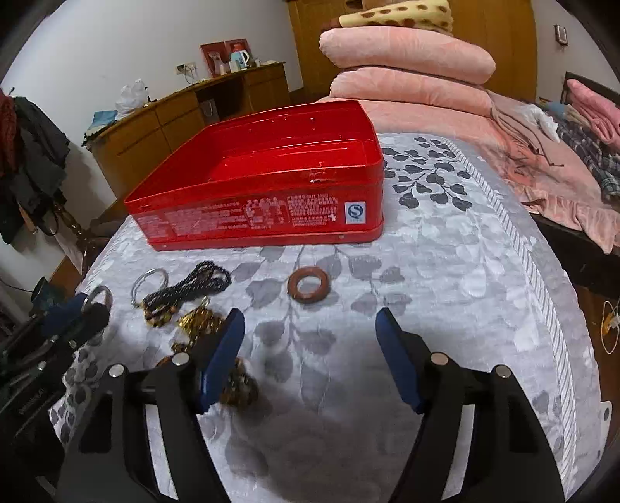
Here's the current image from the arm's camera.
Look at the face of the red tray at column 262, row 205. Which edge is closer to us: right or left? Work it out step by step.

Normal (right, down, forward): [-0.10, 0.72, -0.68]
Result: Right

